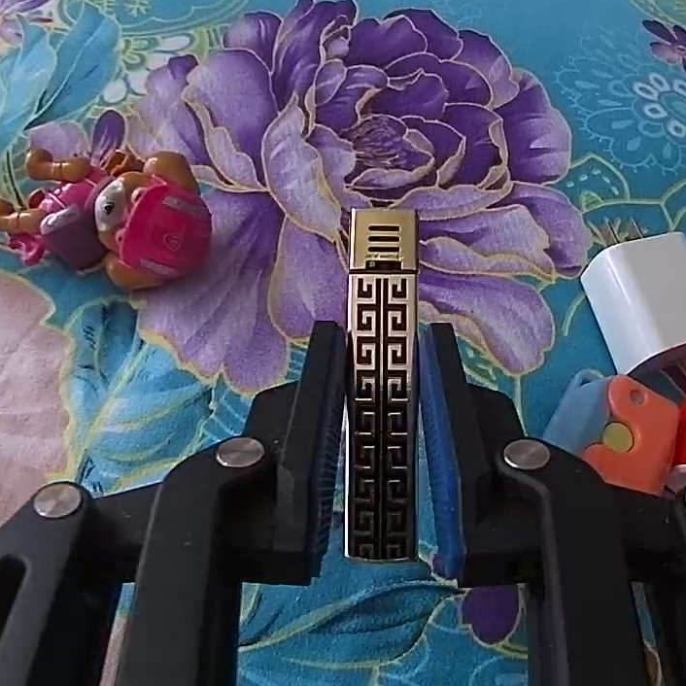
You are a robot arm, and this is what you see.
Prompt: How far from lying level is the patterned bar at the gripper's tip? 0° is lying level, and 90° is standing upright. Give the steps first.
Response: Ends: upper (380, 210); lower (383, 561)
Axis, lower to upper (right, down, forward): (0.02, -0.95, 0.30)
Up: (0.02, -0.42, -0.91)
Result: 7 deg

